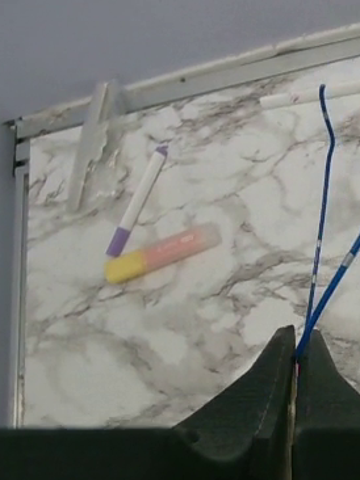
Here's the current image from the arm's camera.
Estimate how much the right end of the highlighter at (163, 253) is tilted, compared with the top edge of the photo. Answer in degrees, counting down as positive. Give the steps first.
Ends: right (218, 230); left (105, 277)
Result: -22
